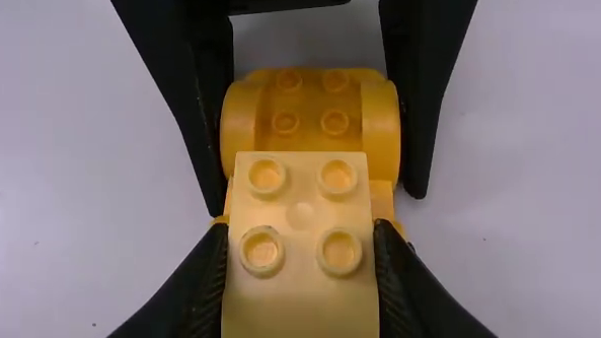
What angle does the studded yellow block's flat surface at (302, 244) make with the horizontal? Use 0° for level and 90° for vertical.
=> 4°.
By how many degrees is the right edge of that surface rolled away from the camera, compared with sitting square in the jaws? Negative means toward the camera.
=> -2
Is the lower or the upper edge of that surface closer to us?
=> Lower.
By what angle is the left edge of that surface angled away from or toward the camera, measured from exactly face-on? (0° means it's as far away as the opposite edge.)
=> Away by 2°.
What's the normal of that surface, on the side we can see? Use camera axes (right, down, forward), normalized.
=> (-0.05, -0.41, -0.91)
